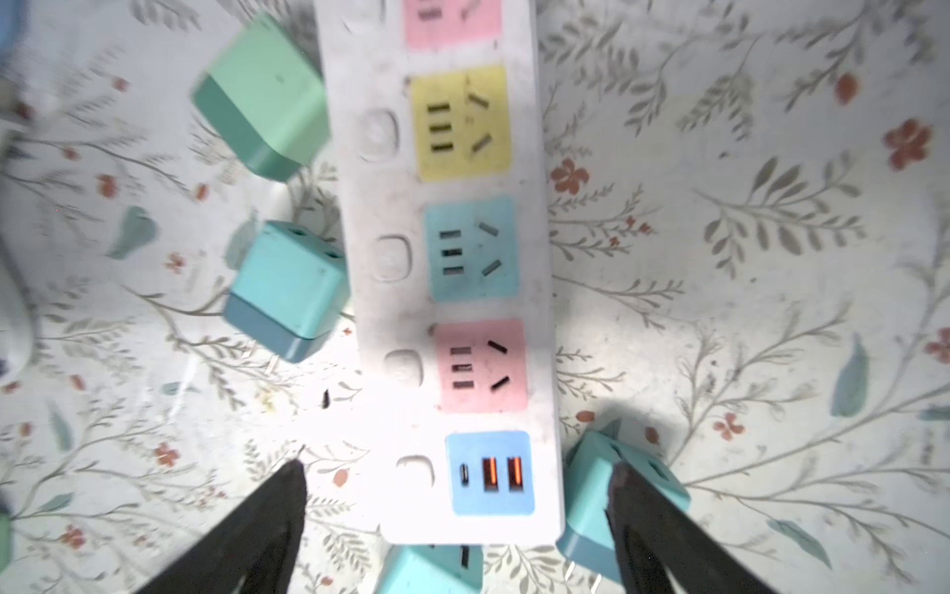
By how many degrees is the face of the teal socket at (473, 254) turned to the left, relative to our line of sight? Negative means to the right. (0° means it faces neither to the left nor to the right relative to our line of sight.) 4
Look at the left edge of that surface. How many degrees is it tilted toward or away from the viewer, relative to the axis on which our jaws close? 7° away.
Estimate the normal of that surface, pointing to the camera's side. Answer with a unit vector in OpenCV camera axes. (-0.06, 0.15, -0.99)
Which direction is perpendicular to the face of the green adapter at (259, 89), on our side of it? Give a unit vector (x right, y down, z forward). (-0.03, 0.14, -0.99)
